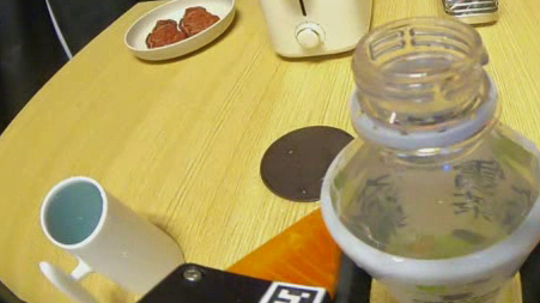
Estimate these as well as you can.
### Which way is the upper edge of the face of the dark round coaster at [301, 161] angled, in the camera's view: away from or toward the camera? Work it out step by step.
Normal (right, down, forward): [-0.30, -0.68, -0.67]
Result: Away

